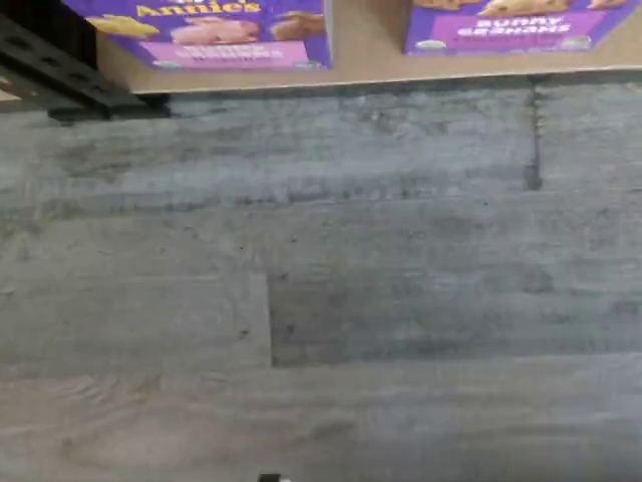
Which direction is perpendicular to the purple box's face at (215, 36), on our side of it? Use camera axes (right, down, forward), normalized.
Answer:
[0.01, 1.00, 0.04]
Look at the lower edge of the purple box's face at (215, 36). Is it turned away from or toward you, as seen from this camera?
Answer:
Away
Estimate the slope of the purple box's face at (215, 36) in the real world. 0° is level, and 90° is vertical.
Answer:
87°
